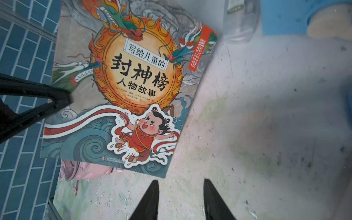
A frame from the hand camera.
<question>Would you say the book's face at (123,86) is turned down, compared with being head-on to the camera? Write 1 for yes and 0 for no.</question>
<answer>1</answer>
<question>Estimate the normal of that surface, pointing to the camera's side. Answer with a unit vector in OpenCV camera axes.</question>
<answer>(0.36, 0.30, -0.89)</answer>
